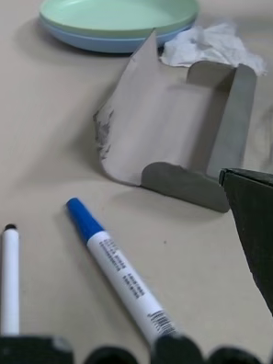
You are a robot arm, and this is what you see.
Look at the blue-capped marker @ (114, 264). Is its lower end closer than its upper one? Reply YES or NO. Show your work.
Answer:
Ends: lower (164, 339); upper (70, 199)
Axis, upper to lower (right, down, forward): x=0.56, y=0.64, z=-0.53
Result: YES
